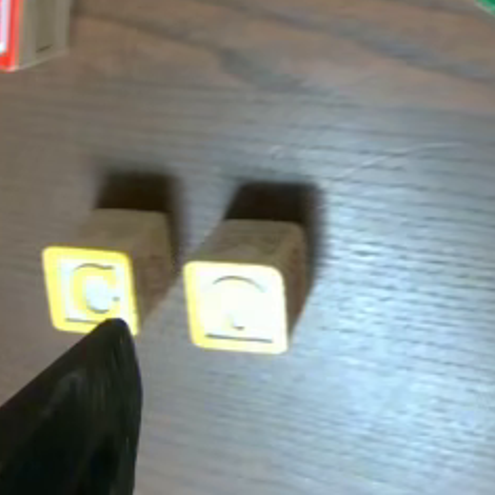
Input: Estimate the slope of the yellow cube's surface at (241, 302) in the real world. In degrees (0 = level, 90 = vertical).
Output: 1°
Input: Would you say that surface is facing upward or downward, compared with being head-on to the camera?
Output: Down
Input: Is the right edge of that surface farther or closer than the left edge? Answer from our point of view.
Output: Closer
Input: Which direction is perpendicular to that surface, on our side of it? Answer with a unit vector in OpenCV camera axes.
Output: x=-0.29, y=0.45, z=-0.84
